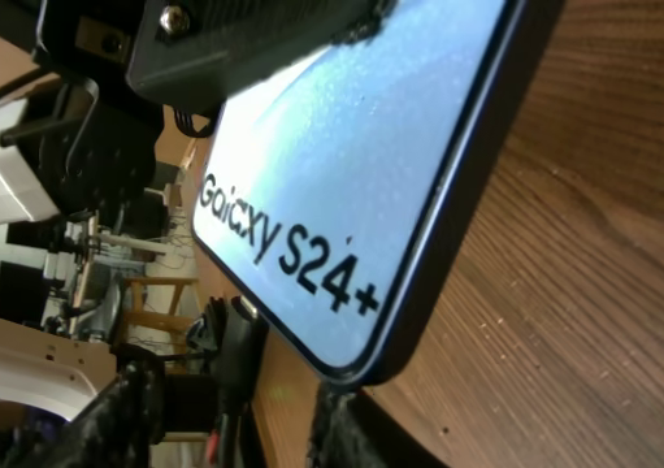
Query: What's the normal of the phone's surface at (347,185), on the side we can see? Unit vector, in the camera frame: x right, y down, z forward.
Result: x=-0.73, y=-0.17, z=-0.66
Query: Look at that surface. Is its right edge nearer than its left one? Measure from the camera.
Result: Yes
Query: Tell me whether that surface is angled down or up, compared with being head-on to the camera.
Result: Up
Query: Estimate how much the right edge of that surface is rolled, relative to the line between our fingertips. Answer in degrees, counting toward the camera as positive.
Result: 58
